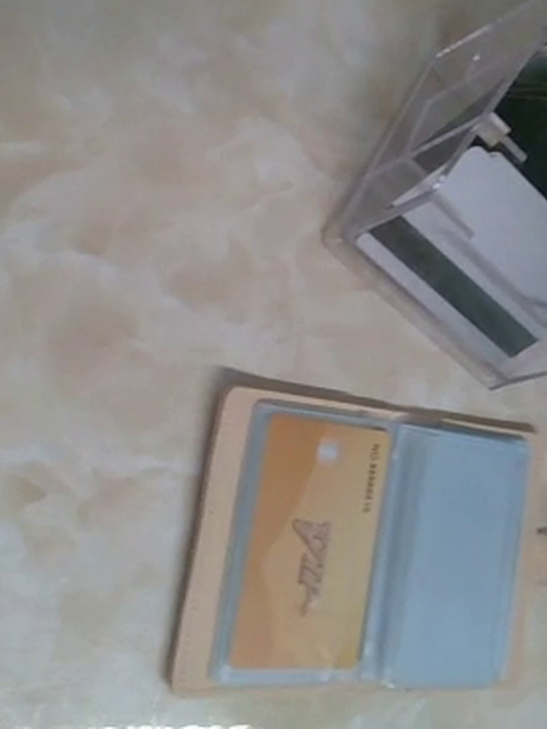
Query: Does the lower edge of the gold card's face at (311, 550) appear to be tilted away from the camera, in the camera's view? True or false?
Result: true
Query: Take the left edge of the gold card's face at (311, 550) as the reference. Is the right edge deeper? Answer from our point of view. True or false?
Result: true
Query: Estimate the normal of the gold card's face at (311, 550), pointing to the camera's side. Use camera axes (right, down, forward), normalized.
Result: (0.53, 0.08, -0.84)
